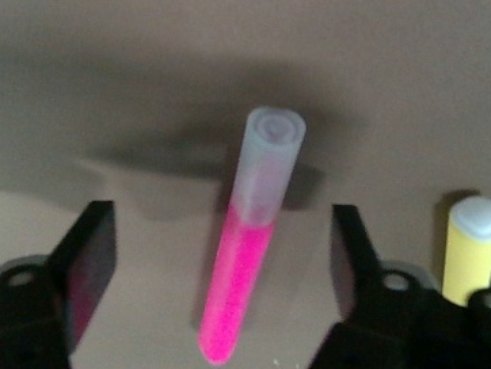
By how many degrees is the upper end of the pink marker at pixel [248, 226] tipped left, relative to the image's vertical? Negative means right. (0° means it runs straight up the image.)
-16
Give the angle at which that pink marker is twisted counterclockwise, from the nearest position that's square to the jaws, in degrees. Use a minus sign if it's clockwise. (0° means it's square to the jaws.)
-13
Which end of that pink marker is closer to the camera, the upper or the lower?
Upper.
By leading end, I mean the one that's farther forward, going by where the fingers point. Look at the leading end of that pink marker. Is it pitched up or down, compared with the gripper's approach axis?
Down.
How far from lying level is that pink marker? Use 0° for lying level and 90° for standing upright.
3°.
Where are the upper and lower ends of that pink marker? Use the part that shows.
[281, 107] and [210, 363]
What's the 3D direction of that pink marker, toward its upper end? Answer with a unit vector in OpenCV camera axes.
[0.17, -0.65, -0.74]
